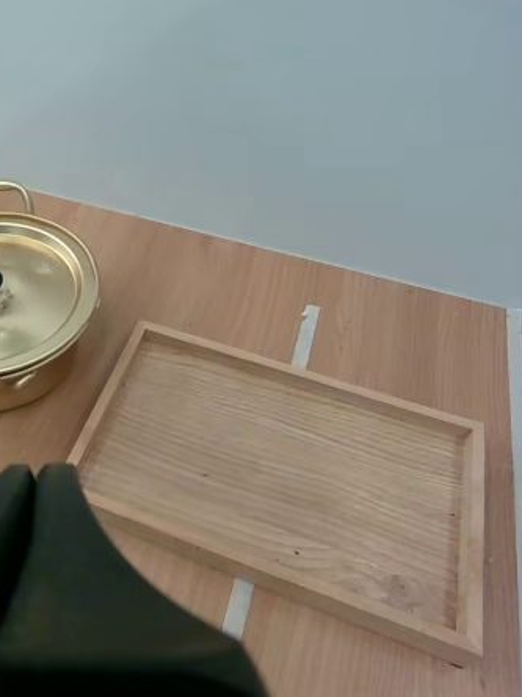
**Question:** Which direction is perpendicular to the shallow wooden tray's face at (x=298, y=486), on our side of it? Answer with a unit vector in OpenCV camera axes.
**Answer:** [0.17, -0.62, -0.76]

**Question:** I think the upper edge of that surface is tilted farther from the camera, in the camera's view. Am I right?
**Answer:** Yes.

